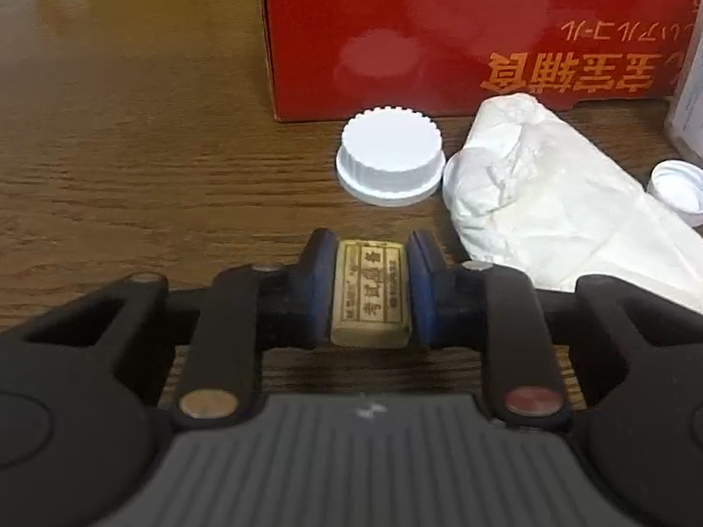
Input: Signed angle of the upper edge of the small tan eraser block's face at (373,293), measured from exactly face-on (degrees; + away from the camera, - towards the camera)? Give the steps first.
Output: Normal (right, down, forward): (-0.02, -0.49, -0.87)
Result: 26
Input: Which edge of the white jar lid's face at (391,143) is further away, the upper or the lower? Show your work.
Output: Normal (right, down, forward): (-0.01, -0.59, -0.80)
Result: Upper.
